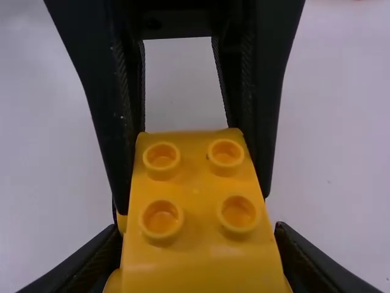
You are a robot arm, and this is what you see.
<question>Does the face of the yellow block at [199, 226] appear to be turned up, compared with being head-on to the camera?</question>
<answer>yes</answer>
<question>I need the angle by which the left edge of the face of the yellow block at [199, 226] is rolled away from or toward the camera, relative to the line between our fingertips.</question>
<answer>5 degrees toward</answer>
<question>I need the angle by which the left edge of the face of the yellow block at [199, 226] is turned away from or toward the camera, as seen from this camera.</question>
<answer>5 degrees toward</answer>
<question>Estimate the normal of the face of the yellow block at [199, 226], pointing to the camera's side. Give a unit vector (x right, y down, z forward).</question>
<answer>x=0.06, y=-0.64, z=-0.77</answer>
